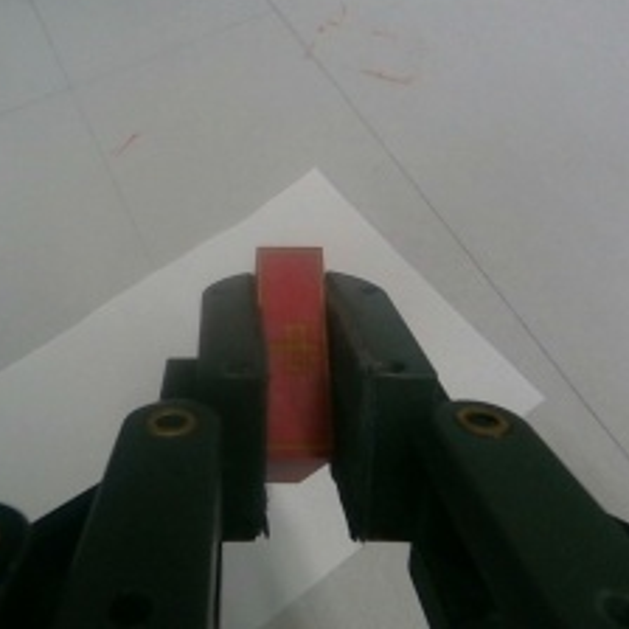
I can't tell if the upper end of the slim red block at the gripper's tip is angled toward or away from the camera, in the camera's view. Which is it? away from the camera
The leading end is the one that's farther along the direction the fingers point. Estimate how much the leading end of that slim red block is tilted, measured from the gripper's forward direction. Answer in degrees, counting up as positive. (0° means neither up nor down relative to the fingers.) 45
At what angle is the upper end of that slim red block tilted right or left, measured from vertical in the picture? 2° left
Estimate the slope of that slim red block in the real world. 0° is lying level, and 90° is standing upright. 1°
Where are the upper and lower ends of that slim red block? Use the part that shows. x=291, y=247 and x=300, y=481
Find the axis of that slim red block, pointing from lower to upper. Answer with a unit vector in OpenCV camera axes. x=-0.05, y=-0.91, z=0.42
